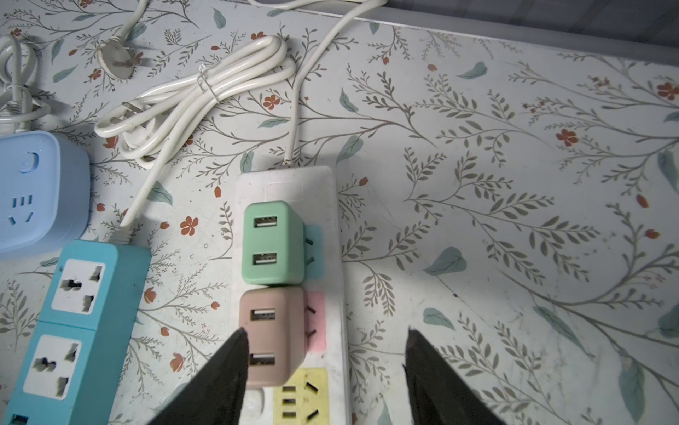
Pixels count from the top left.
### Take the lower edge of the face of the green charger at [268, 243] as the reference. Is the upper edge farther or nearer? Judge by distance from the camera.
farther

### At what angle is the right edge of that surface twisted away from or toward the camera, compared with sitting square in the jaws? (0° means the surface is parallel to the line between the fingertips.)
toward the camera by 6 degrees

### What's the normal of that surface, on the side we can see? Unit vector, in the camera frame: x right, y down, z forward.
x=-0.04, y=-0.26, z=-0.97

